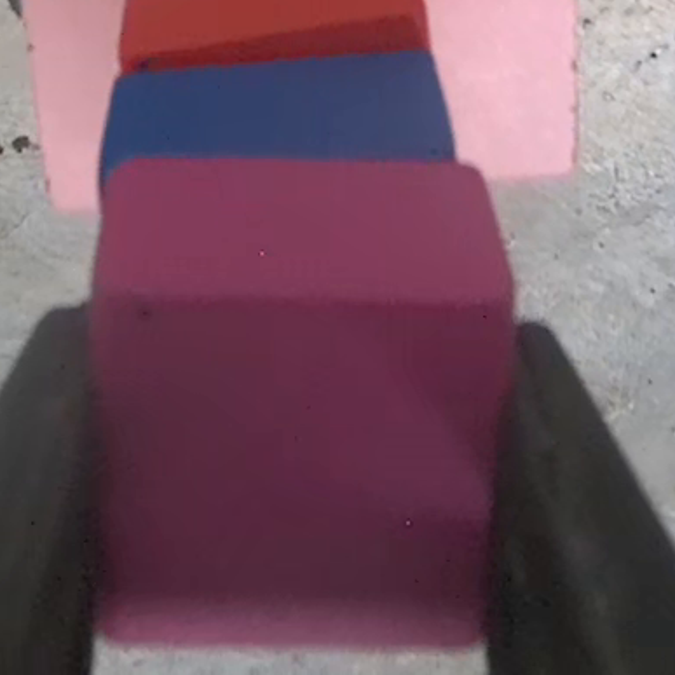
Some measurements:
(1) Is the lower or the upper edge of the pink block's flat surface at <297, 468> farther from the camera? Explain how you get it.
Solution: Normal (right, down, forward): x=0.03, y=0.57, z=-0.82
Result: lower
